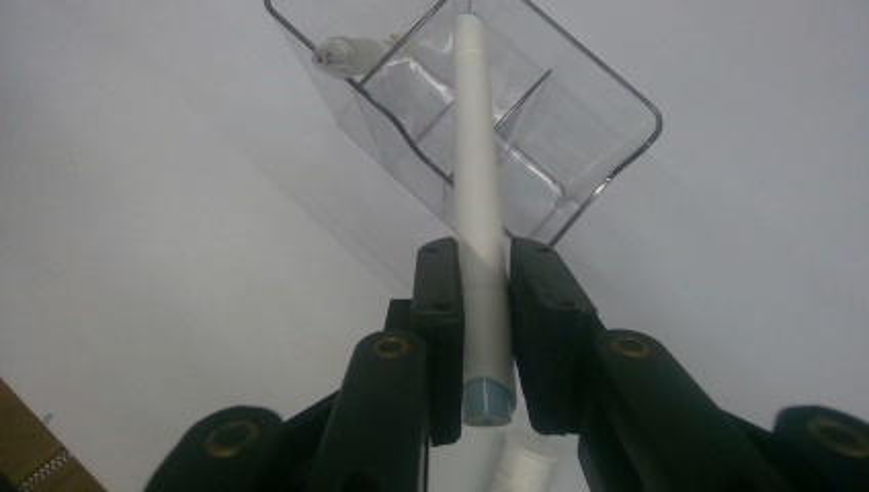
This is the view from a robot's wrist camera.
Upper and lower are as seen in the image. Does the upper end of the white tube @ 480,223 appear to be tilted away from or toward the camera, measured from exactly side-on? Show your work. Ends: upper 465,14; lower 493,425
Axis, lower to upper (right, down, forward): (-0.01, -0.88, 0.47)
Result: away
